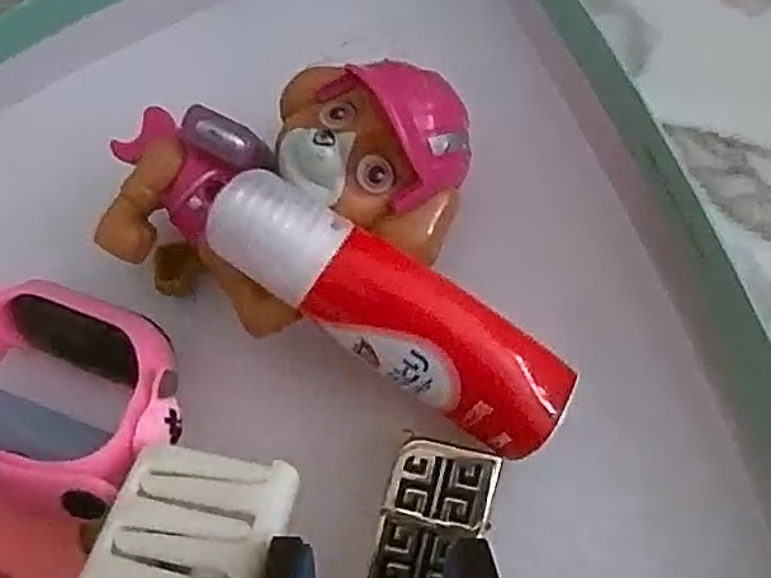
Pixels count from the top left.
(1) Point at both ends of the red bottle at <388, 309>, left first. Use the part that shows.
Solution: <220, 191> and <554, 429>
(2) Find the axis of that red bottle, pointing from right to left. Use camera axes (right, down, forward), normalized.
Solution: [-0.82, -0.58, 0.00]
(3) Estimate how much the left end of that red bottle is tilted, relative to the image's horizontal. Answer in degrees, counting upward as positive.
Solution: 35
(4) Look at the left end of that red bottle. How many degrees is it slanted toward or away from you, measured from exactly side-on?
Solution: 1° toward
